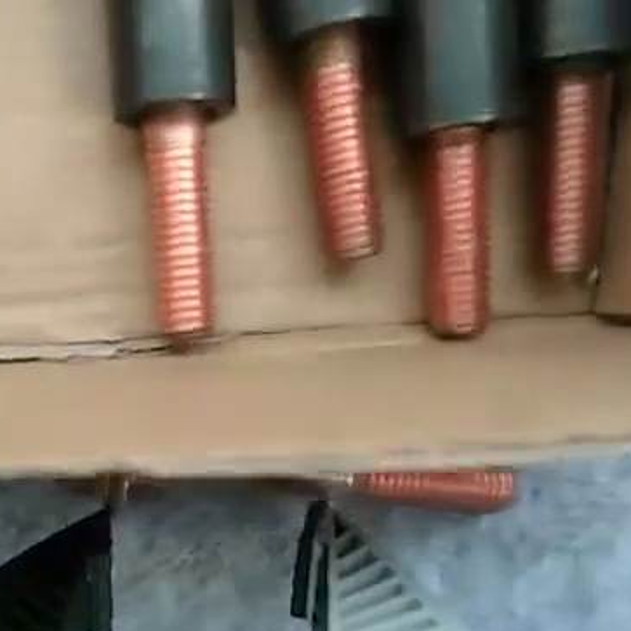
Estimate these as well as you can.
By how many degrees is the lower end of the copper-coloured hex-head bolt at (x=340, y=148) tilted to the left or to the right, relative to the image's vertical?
7 degrees right.
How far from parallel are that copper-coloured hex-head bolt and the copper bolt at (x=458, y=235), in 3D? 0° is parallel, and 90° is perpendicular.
6 degrees.
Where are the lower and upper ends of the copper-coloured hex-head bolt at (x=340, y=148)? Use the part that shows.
(x=354, y=259) and (x=326, y=28)
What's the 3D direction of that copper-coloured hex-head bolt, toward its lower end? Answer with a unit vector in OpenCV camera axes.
(0.15, 0.97, 0.17)
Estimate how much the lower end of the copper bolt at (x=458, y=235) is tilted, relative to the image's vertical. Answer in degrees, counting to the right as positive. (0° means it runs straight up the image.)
-1
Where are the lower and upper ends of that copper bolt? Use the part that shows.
(x=456, y=337) and (x=459, y=127)
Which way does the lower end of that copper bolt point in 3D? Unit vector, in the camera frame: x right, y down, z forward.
(0.05, 0.99, 0.15)
